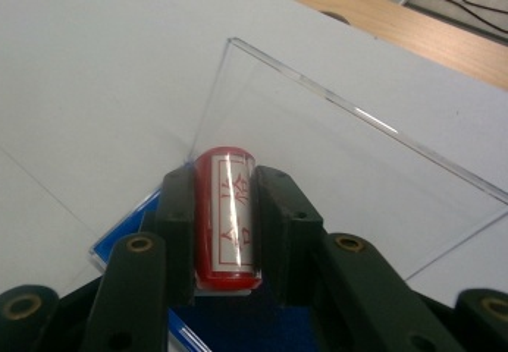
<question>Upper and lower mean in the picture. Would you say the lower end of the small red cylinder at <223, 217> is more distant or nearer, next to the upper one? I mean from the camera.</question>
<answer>Nearer.</answer>
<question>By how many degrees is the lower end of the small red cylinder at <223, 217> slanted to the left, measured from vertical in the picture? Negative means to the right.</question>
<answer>-1</answer>
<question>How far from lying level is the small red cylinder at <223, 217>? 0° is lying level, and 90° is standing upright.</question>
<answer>6 deg.</answer>
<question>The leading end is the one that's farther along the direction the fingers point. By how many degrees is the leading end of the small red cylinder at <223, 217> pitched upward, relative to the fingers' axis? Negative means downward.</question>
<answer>49</answer>
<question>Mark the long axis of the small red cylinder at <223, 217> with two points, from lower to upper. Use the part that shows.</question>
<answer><224, 290> and <221, 147></answer>
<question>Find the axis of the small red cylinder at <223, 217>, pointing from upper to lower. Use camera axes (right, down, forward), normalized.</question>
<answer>[0.06, 0.92, -0.39]</answer>
